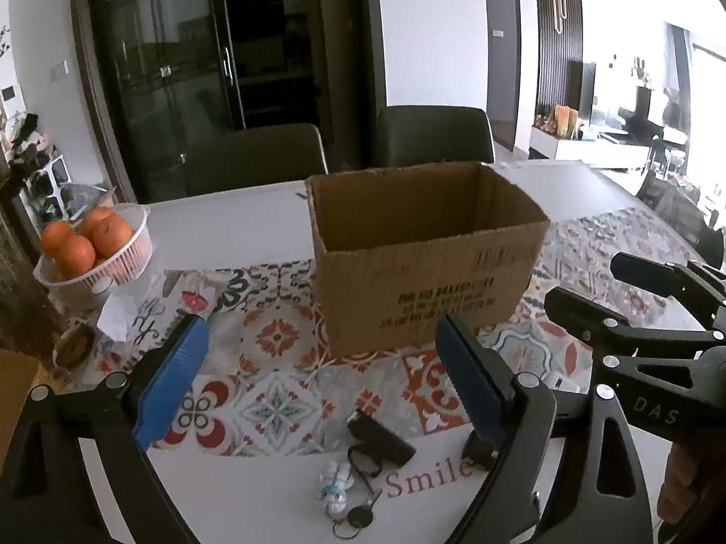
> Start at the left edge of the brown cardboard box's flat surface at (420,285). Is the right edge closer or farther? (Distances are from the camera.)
farther
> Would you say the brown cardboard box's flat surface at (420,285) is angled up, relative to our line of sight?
no
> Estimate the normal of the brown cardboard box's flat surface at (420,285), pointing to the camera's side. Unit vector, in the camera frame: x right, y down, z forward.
(0.19, 0.67, -0.71)
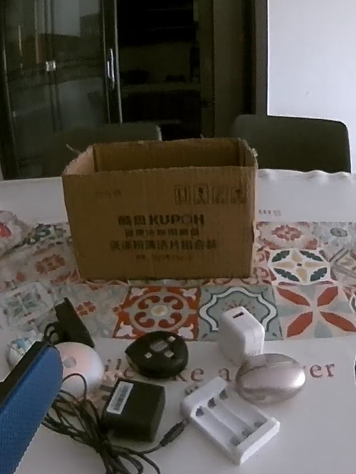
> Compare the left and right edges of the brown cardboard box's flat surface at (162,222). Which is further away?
the left edge
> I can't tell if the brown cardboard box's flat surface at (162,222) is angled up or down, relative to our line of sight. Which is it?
down
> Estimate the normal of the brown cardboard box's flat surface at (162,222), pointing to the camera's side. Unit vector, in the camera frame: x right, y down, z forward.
(-0.09, 0.49, -0.87)
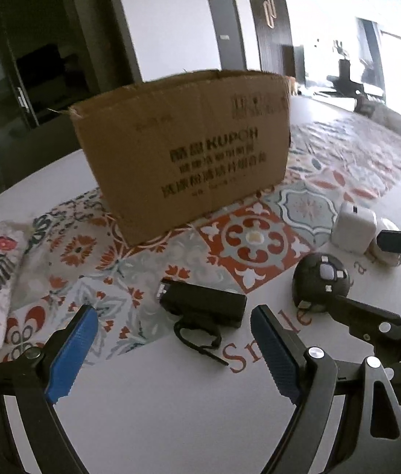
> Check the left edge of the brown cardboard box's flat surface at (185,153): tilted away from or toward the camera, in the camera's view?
toward the camera
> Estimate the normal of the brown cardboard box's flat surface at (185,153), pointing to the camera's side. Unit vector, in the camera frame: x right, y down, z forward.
(0.47, 0.62, -0.63)
